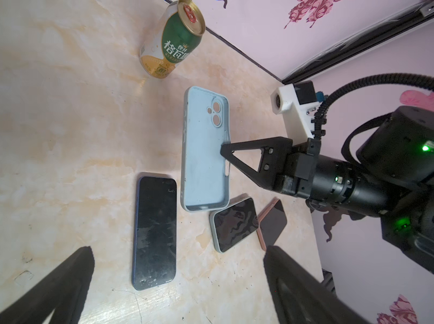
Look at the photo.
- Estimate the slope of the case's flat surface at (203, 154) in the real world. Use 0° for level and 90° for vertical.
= 13°.
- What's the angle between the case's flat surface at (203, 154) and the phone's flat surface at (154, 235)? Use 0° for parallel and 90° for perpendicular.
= 12°.
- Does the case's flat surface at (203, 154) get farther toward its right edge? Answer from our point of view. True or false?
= True.
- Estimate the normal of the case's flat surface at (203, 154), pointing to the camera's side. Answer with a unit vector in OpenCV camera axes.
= [0.66, -0.01, -0.75]
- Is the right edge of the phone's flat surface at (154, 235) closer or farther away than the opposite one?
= Farther away.
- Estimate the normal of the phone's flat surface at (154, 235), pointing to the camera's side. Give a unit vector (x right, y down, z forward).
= [0.75, -0.17, -0.64]
